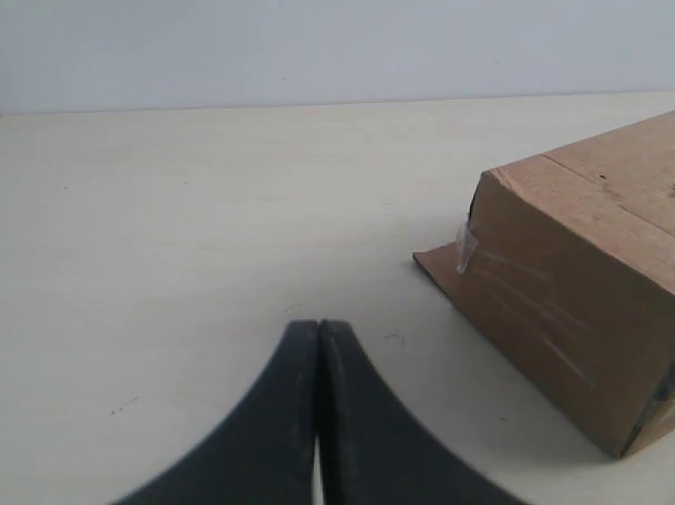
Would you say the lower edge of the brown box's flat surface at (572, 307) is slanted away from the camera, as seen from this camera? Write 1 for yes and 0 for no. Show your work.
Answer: Normal (right, down, forward): x=-0.84, y=0.30, z=-0.45
Result: 1
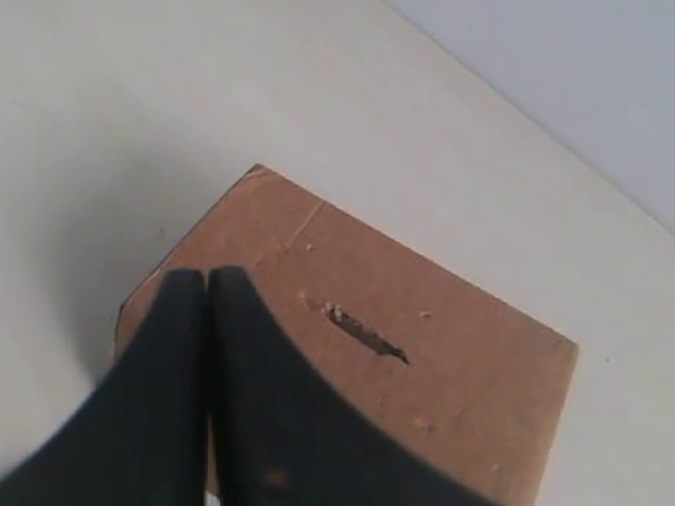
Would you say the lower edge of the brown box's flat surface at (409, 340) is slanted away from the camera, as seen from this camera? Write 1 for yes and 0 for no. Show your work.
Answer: Normal (right, down, forward): x=0.25, y=-0.62, z=-0.74
Result: 0
